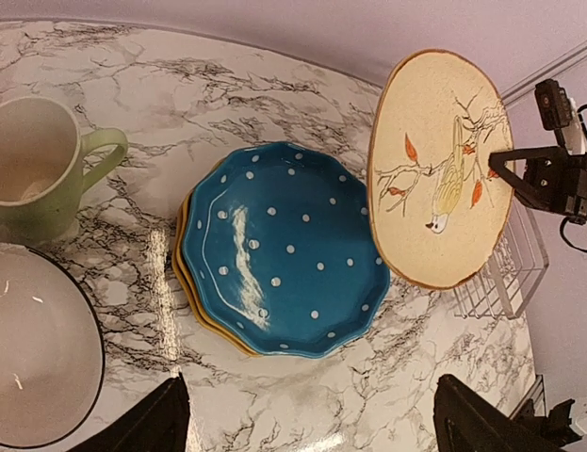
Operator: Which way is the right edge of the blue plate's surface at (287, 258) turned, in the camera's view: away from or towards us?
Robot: away from us
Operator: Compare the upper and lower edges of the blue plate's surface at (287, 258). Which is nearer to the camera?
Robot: the lower edge
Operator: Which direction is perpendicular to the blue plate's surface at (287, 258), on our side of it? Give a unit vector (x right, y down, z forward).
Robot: [0.39, -0.30, -0.87]
